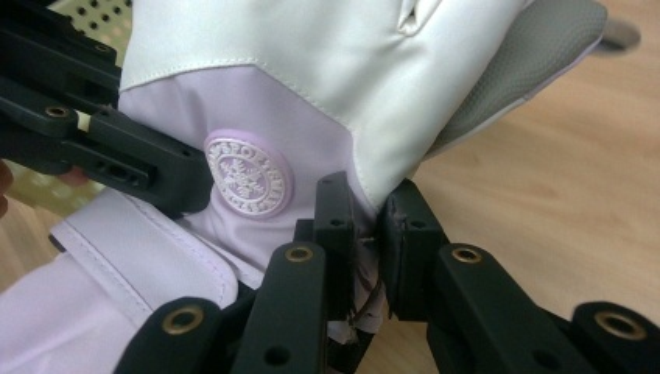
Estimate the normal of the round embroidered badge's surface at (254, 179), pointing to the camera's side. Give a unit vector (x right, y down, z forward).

[-0.03, 0.43, -0.90]

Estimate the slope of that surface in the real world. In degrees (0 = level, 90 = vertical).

58 degrees

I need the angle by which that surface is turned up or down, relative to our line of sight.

25 degrees down

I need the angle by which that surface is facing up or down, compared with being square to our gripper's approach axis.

7 degrees down

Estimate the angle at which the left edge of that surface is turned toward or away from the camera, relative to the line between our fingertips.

2 degrees away from the camera

